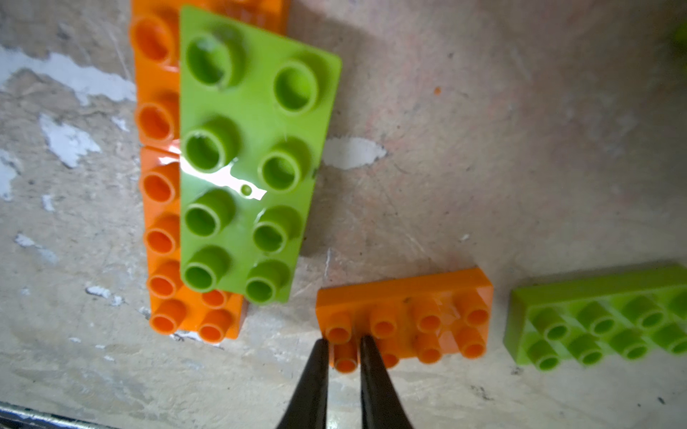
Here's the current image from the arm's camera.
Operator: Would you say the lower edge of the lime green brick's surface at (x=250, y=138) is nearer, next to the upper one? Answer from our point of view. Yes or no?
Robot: No
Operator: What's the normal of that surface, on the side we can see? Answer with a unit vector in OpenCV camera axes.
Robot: (0.00, 0.43, -0.90)
